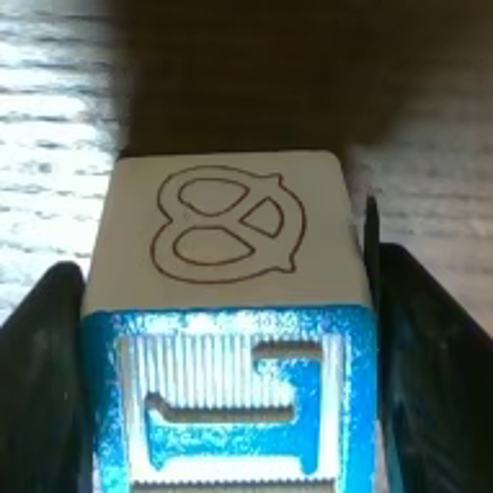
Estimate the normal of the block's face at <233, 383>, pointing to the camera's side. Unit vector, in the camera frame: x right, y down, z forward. [0.03, 0.53, -0.85]
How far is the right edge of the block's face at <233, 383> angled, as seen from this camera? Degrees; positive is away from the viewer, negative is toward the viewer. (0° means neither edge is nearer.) 1
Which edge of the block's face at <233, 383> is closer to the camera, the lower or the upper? Upper.
